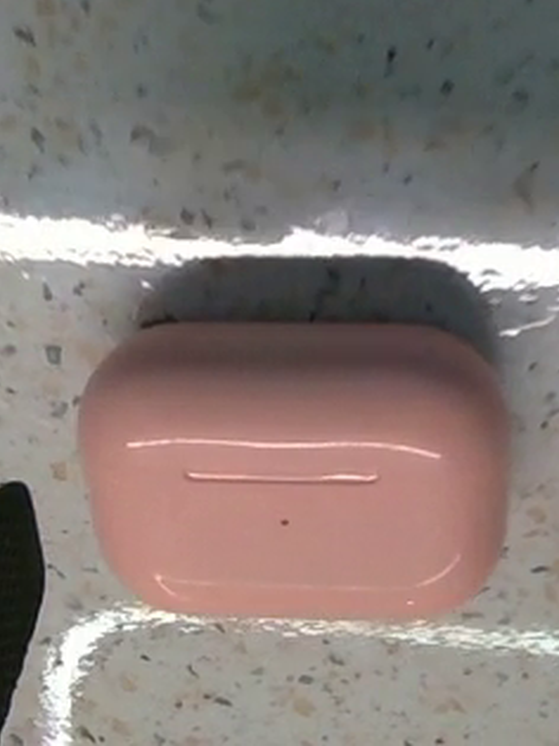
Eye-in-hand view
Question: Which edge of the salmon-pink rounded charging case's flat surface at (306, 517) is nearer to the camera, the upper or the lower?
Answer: the upper edge

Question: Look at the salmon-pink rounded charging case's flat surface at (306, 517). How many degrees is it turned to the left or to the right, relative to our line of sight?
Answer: to the left by 8°

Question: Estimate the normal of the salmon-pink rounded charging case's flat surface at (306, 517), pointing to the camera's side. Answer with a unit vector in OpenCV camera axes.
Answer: [-0.14, 0.53, -0.84]

